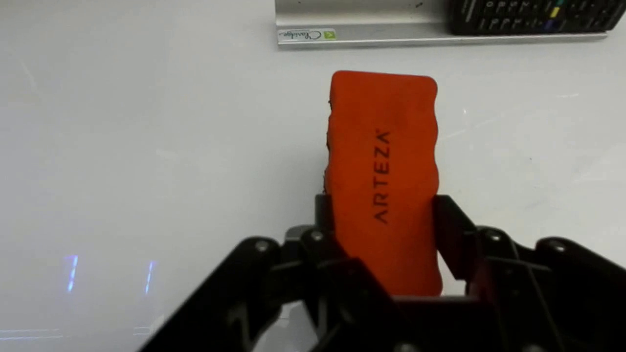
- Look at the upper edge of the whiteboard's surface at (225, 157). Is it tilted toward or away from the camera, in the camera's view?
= away from the camera
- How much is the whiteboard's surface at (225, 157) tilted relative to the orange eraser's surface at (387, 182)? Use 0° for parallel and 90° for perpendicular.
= 16 deg
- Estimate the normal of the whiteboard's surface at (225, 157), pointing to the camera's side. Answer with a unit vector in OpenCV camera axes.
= x=0.07, y=-0.48, z=-0.88
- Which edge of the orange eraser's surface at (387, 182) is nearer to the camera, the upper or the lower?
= the lower edge
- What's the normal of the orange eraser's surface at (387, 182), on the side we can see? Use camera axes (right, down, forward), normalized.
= x=0.04, y=-0.22, z=-0.97
